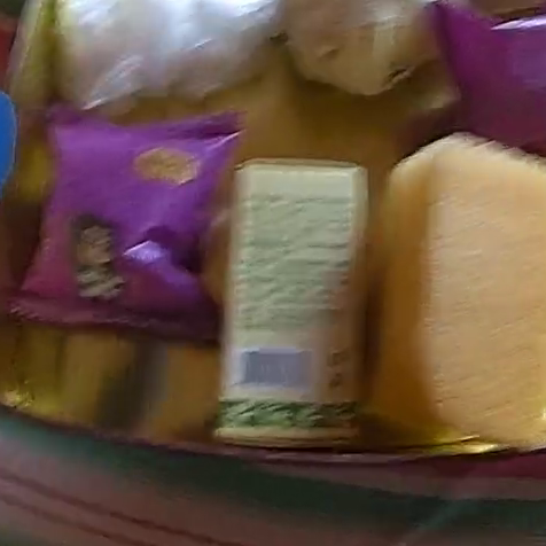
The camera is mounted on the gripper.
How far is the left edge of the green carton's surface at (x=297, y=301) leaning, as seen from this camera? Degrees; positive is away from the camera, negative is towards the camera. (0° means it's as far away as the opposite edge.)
-2
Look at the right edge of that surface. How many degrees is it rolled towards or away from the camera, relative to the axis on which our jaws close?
0 degrees
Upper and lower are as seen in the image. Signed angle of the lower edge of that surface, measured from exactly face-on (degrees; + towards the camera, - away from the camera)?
12
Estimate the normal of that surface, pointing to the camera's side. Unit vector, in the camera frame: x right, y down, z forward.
[0.00, -0.24, -0.97]
